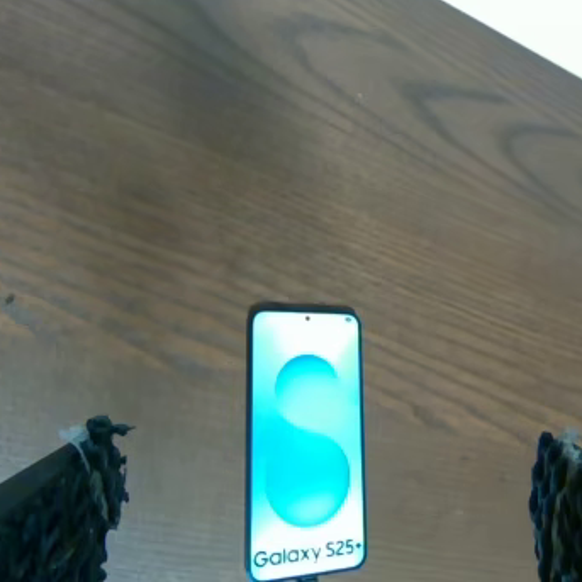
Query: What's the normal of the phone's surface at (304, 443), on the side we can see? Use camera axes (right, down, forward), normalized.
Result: (0.33, -0.16, -0.93)
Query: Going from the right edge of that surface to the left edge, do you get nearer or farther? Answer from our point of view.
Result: Nearer
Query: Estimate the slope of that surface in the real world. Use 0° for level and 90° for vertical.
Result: 1°
